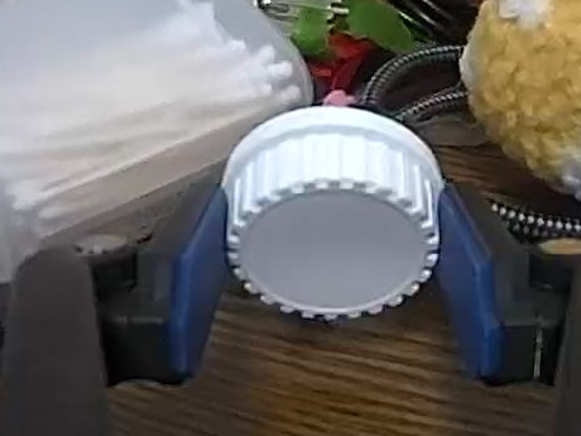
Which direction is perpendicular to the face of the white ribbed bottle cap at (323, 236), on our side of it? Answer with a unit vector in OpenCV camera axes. [-0.01, 0.59, -0.81]
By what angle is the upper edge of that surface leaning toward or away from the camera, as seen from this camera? 37° toward.
